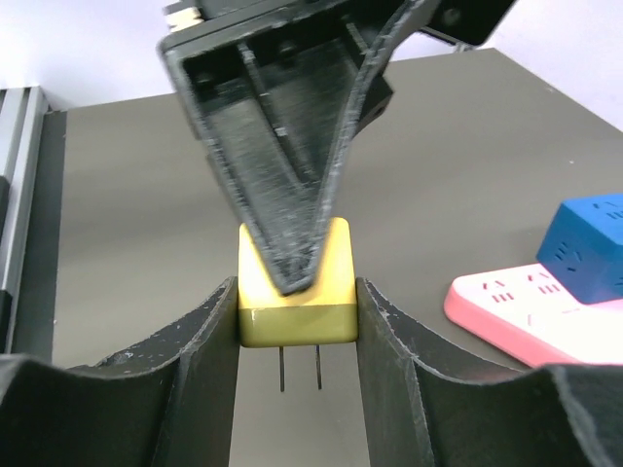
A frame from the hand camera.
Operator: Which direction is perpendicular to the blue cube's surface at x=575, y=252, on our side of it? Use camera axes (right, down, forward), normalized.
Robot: x=-0.98, y=0.11, z=-0.19
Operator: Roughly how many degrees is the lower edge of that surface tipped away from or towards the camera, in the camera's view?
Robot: Away by 10°
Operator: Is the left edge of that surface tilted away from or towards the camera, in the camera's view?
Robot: Away
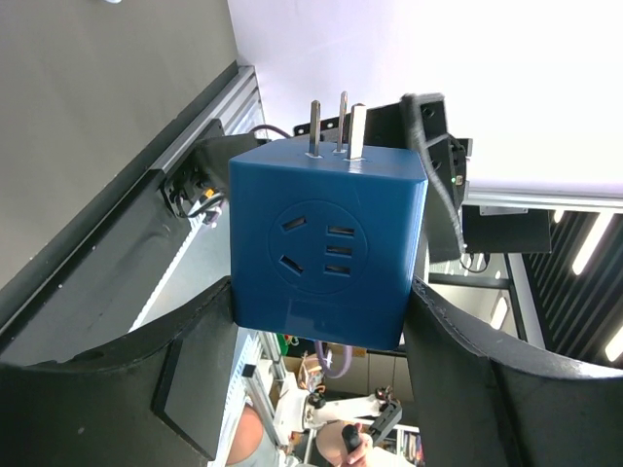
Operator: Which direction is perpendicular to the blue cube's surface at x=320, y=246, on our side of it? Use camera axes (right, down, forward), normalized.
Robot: x=-0.17, y=0.34, z=-0.92
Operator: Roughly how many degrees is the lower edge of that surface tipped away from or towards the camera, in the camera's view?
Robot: Away by 22°
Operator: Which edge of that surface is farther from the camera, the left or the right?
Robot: Left
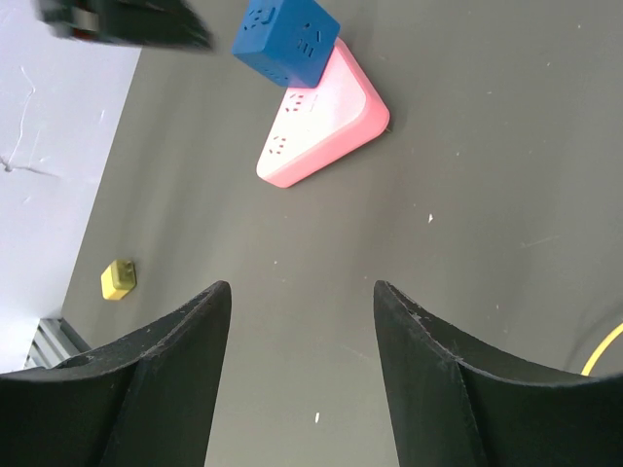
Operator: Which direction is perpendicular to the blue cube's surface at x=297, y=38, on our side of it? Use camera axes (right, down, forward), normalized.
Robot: x=0.43, y=0.36, z=-0.83
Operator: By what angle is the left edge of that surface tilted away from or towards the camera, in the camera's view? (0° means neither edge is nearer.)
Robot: Towards by 24°
